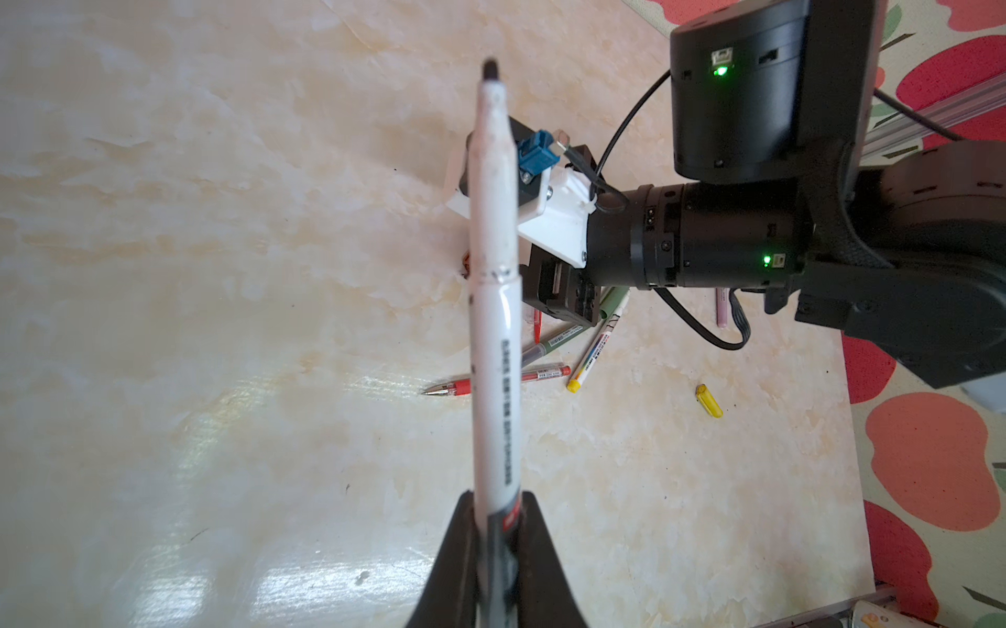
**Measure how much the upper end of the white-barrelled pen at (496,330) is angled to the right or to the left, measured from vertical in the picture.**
1° left

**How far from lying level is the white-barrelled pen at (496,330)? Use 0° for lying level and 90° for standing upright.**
21°

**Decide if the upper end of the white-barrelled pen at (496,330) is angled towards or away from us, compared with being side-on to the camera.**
towards

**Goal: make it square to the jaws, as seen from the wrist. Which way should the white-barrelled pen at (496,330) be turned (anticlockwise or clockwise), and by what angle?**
turn it 1° clockwise

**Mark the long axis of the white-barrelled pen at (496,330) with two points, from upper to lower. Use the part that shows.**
(493,59) and (498,627)

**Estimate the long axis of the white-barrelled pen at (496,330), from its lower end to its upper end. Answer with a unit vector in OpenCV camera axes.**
[-0.01, -0.97, -0.25]

